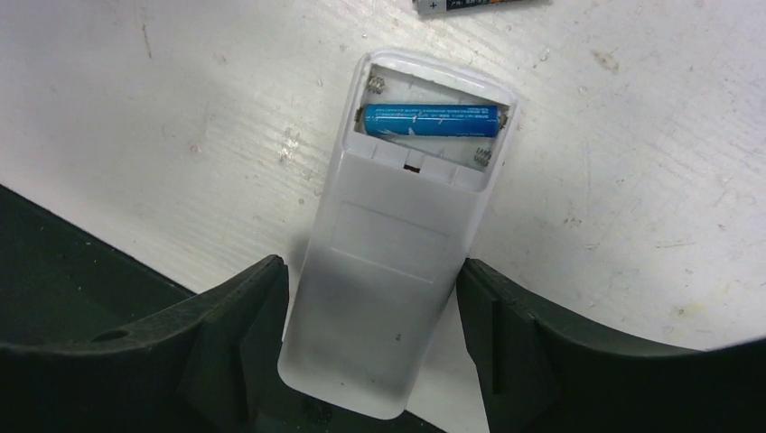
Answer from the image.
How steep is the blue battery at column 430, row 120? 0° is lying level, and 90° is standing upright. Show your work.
Ends: right column 500, row 124; left column 363, row 117
Axis, left to right (right, down, forward): [0.99, 0.07, -0.10]
Up: [-0.12, 0.26, -0.96]
Result: 0°
